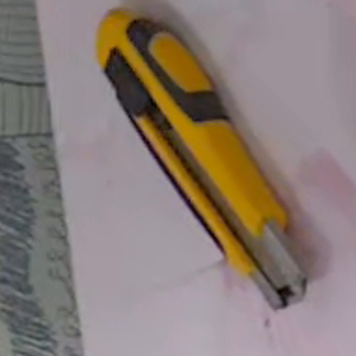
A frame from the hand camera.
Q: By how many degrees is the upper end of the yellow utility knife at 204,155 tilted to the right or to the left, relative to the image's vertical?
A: left by 31 degrees
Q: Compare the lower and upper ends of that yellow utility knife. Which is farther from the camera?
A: upper
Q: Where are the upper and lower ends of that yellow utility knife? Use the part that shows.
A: 116,8 and 293,302
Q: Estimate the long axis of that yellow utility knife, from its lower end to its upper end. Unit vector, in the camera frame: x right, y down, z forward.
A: (-0.46, -0.73, 0.50)
